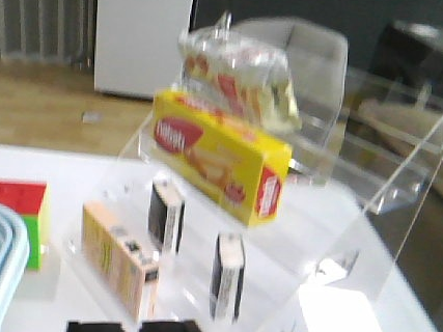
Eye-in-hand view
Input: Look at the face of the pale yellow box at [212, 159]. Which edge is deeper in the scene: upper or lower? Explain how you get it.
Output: Normal (right, down, forward): (-0.77, 0.19, -0.61)
Result: the lower edge
